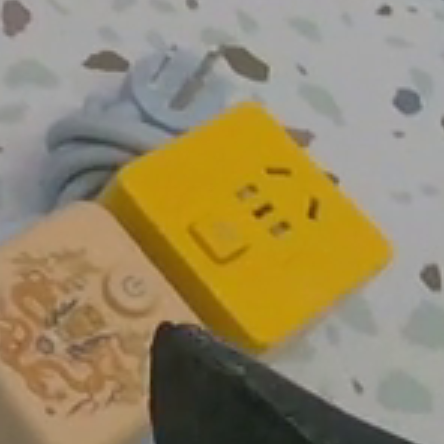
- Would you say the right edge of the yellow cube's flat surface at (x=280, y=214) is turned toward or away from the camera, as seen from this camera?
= away
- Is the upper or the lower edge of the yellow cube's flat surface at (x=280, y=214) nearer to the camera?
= lower
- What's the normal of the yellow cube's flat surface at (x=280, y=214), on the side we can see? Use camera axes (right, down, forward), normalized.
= [0.43, -0.54, -0.72]
